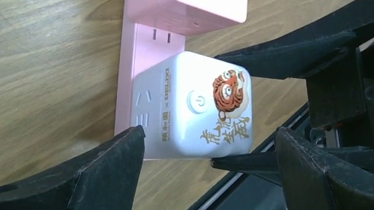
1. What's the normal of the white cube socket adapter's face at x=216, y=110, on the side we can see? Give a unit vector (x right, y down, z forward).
(0.52, -0.16, -0.84)
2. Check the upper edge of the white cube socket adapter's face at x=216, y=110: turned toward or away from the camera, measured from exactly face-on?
Away from the camera.
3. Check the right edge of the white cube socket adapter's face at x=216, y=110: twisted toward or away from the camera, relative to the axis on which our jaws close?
Away from the camera.
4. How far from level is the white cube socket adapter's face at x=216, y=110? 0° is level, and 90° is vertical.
11°.
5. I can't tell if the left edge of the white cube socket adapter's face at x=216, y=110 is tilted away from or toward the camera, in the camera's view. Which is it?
Toward the camera.
